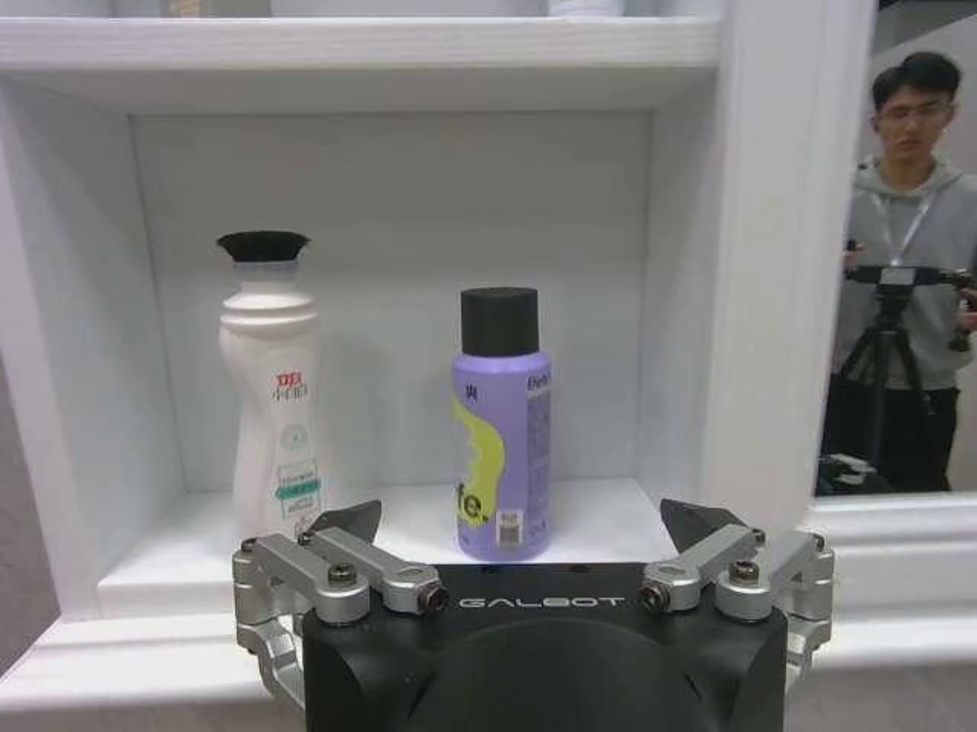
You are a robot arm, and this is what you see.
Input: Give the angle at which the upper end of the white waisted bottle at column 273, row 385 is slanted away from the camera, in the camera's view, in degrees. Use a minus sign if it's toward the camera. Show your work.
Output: Ends: upper column 269, row 231; lower column 278, row 539
Axis, lower to upper (right, down, forward): [0.07, -0.96, -0.27]
Result: -19
